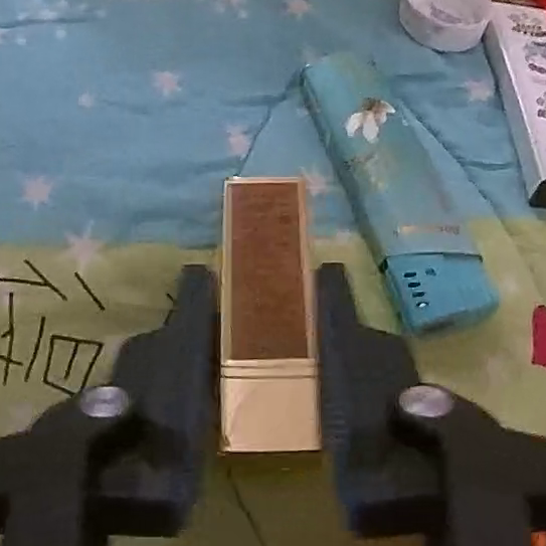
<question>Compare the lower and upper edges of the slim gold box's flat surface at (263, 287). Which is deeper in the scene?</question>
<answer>Upper.</answer>
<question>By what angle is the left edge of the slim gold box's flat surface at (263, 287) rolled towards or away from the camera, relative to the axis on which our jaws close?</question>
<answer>Away by 2 degrees.</answer>
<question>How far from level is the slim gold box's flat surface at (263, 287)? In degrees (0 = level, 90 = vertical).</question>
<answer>9 degrees.</answer>
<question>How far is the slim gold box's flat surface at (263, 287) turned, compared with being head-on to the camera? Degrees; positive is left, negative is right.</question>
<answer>2</answer>
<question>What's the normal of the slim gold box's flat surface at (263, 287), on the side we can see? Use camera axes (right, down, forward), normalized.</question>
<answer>(-0.02, -0.50, -0.87)</answer>
